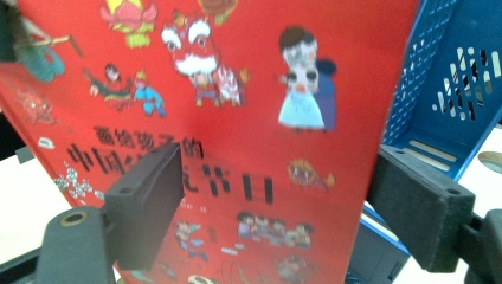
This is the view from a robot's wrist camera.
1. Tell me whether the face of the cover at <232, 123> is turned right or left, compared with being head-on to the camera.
left
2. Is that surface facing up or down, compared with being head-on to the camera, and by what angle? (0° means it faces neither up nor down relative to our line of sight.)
down by 32 degrees
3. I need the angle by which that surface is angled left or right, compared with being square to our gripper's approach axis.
left by 19 degrees
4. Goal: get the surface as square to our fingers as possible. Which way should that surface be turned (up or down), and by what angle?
turn it up by 17 degrees
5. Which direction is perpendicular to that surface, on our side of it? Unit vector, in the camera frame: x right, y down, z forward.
(-0.31, 0.55, -0.78)
